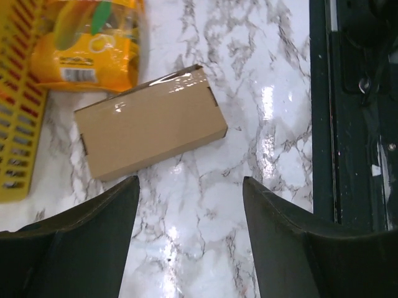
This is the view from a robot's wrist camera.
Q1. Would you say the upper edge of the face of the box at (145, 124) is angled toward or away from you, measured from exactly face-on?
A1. Away from me

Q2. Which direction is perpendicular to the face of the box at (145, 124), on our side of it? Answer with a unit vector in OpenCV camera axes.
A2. (-0.01, -0.22, -0.98)

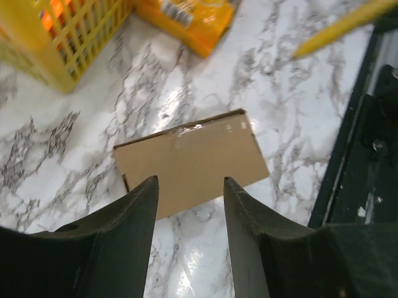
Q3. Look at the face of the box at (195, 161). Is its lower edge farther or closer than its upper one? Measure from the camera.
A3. Closer

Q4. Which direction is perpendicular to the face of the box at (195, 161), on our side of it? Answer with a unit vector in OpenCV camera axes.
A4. (0.24, -0.24, -0.94)

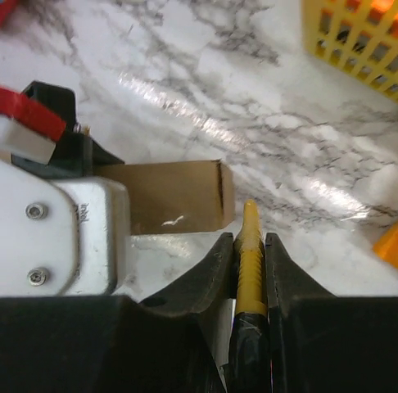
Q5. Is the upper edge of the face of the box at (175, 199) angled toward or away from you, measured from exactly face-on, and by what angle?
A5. Away from me by 2°

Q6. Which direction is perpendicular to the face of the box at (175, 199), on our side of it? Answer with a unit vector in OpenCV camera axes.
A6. (-0.17, -0.04, -0.99)

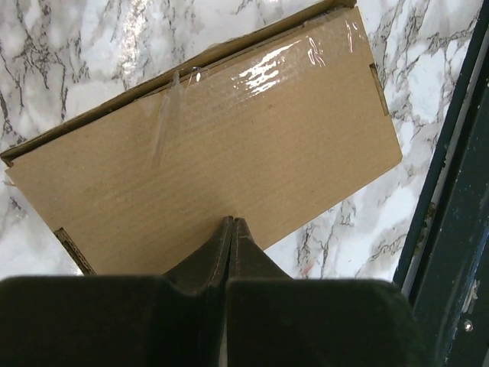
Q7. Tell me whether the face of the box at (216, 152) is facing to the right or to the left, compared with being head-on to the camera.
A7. To the right

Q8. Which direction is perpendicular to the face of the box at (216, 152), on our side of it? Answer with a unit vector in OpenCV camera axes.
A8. (0.28, 0.15, -0.95)

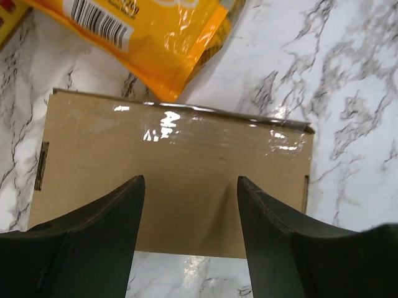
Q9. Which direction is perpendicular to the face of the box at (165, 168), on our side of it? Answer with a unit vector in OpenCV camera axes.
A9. (0.14, -0.06, -0.99)

